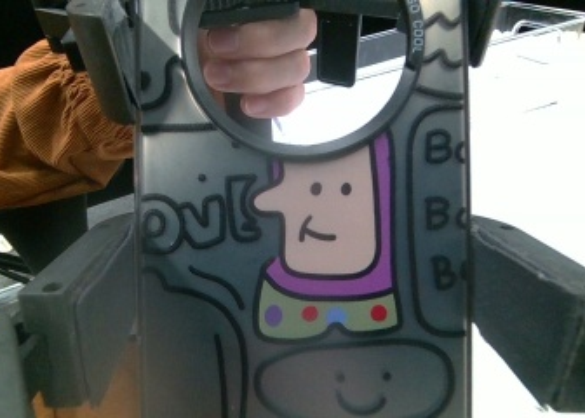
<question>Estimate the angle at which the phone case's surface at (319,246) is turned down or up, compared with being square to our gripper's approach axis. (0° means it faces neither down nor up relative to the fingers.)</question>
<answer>16° up.</answer>
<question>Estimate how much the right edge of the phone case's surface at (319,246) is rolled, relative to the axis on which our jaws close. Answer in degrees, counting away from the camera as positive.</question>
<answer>-2</answer>
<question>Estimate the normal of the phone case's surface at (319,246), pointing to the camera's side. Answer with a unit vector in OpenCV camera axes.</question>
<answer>x=0.05, y=0.04, z=-1.00</answer>
